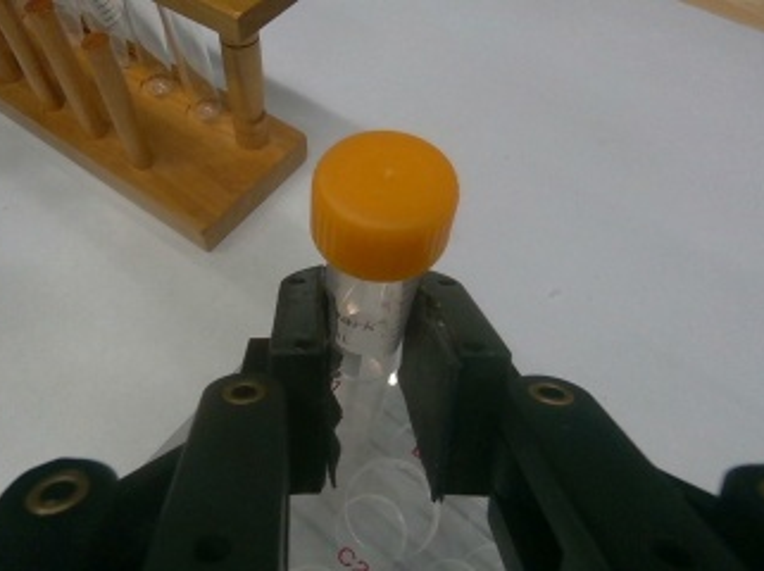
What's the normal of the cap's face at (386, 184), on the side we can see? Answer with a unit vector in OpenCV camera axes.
(0.10, -0.49, -0.86)

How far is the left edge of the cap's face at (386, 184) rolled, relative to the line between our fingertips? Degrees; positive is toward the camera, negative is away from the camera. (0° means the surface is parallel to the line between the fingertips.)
-1

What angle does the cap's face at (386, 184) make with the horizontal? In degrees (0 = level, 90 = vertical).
3°.

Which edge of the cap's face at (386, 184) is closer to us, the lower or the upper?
Lower.

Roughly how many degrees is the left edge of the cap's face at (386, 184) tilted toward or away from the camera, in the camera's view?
7° toward.

